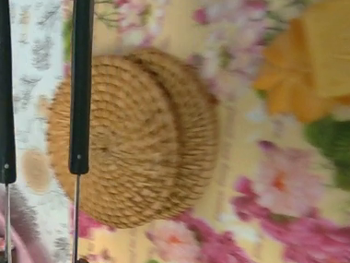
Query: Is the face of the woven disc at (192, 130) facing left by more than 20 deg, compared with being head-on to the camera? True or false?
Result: True
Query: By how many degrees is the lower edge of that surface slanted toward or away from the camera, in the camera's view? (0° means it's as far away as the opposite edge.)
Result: 7 deg away
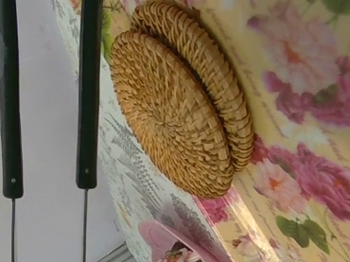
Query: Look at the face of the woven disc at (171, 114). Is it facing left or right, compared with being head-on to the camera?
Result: Left
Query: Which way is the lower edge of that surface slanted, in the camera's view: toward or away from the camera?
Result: Away
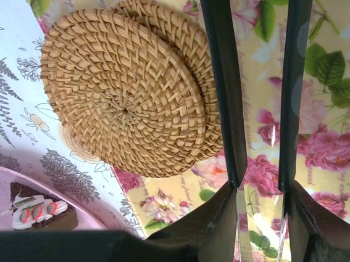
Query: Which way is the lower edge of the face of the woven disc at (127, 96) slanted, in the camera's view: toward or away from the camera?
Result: Away
